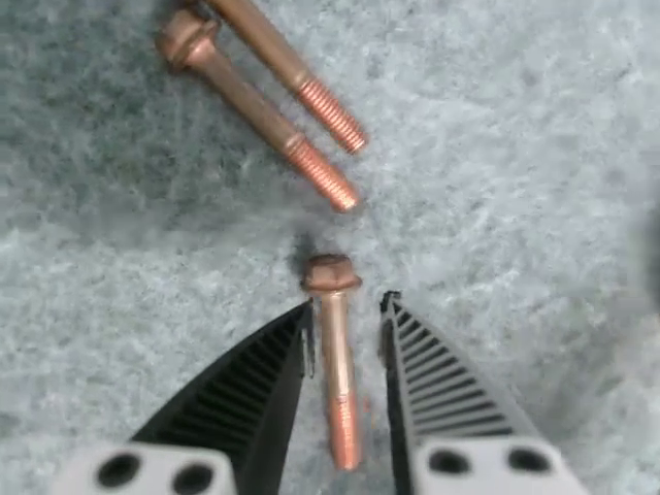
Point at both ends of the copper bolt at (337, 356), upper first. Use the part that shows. (328, 254) and (348, 470)
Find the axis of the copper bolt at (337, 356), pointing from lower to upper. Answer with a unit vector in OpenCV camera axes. (-0.09, -0.97, -0.23)
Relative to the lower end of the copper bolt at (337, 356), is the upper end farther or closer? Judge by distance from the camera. Closer
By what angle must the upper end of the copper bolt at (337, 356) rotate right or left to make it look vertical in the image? Turn it right by 5°
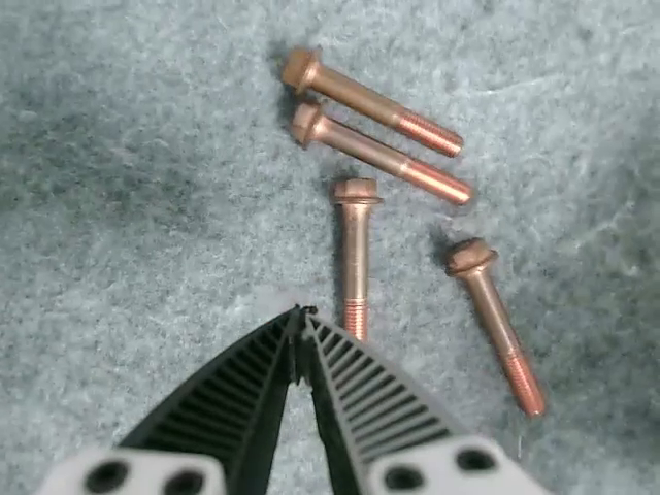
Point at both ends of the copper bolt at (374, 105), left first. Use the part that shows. (287, 59) and (460, 150)
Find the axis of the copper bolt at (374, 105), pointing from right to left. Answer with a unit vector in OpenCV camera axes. (-0.89, -0.43, -0.12)
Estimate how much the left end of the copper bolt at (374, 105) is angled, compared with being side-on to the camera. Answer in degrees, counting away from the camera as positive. -4
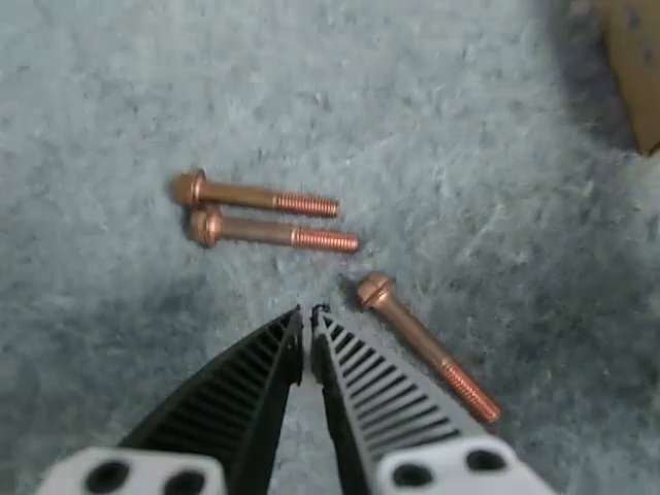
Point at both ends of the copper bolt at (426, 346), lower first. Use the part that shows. (496, 420) and (364, 280)
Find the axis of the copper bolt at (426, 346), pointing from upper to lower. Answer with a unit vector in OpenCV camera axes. (0.67, 0.71, -0.19)
